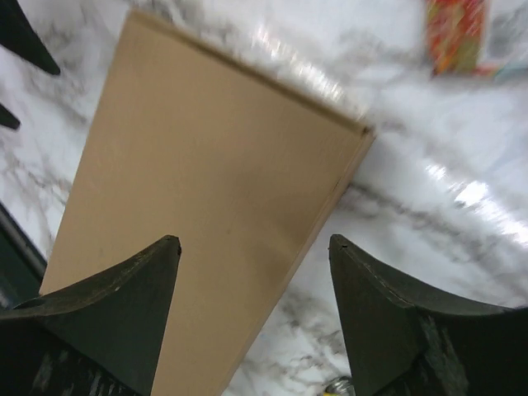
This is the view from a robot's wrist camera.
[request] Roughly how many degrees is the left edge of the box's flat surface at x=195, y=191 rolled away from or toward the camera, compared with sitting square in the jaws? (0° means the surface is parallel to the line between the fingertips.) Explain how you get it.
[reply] Normal (right, down, forward): x=-0.39, y=0.12, z=-0.92
Line between the fingertips: x=1.00, y=-0.01, z=-0.01
Result: 22 degrees away.
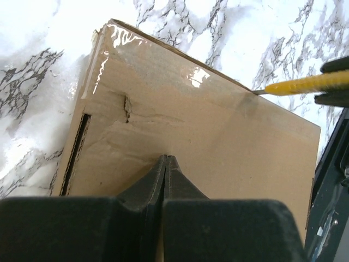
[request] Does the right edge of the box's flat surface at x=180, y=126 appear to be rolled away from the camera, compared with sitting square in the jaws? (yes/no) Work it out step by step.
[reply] Normal (right, down, forward): x=0.46, y=0.02, z=-0.89
Line between the fingertips: x=1.00, y=0.00, z=-0.01
Result: Yes.
